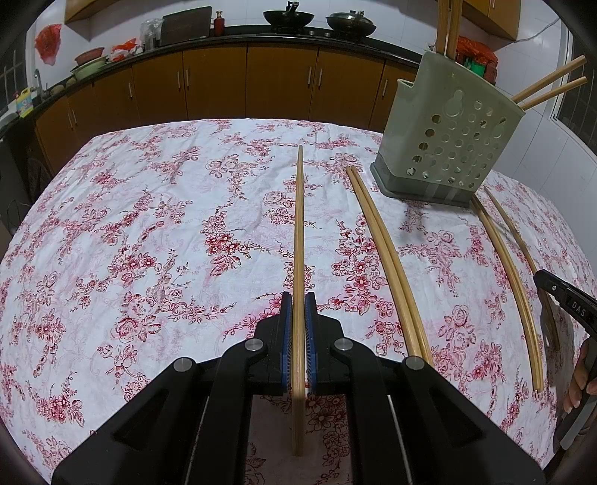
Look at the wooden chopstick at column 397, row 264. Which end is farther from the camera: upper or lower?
Upper.
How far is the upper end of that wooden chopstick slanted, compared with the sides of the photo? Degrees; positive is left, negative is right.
21
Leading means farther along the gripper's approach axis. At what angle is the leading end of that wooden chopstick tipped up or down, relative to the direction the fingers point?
Up by 37°.
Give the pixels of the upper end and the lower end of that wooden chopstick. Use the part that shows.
column 352, row 165 and column 430, row 367
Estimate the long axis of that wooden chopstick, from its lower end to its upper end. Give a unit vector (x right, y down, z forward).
x=-0.12, y=-0.79, z=0.60
